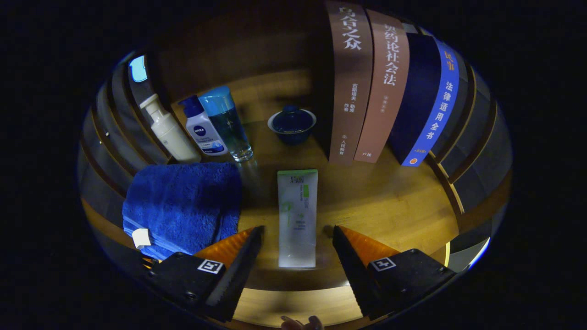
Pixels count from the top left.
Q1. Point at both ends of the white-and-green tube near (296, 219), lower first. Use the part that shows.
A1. (297, 268) and (296, 169)

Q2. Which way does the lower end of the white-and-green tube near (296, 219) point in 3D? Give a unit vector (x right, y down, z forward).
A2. [-0.01, 0.79, -0.61]

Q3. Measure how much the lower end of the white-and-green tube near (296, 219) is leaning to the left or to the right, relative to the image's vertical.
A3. 0°.

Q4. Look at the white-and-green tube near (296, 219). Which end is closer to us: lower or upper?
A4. The lower end.

